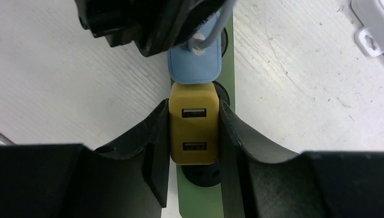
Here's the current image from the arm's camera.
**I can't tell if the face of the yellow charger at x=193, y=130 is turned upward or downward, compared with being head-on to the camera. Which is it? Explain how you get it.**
Normal (right, down, forward): (0.01, 0.25, -0.97)
Result: Down

